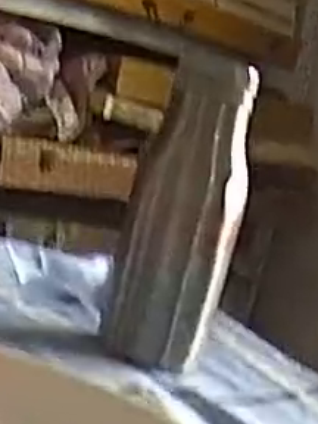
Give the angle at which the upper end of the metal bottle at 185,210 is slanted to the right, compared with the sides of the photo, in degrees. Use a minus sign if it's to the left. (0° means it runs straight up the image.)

15

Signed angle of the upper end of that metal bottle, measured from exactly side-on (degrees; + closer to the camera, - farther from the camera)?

2

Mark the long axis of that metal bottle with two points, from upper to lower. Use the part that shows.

223,56 and 142,366

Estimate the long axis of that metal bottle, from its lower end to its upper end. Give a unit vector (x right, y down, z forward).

x=0.27, y=-0.96, z=-0.05

